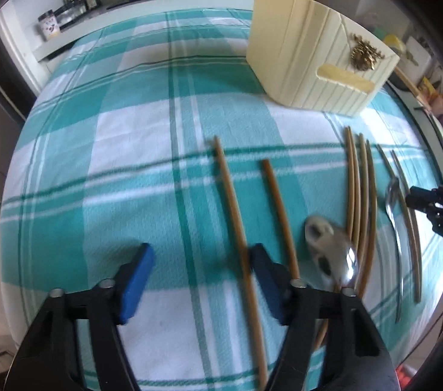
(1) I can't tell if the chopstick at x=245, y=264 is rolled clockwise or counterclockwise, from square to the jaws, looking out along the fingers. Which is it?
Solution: counterclockwise
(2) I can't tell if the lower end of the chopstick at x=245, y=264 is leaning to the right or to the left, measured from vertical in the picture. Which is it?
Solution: to the right
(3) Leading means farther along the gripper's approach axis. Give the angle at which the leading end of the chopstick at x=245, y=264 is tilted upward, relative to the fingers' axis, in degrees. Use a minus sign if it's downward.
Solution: 55
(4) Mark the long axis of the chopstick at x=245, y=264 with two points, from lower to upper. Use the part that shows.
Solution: x=263, y=390 and x=215, y=136
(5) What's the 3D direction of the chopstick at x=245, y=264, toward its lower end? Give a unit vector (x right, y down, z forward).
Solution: (0.20, 0.92, -0.33)
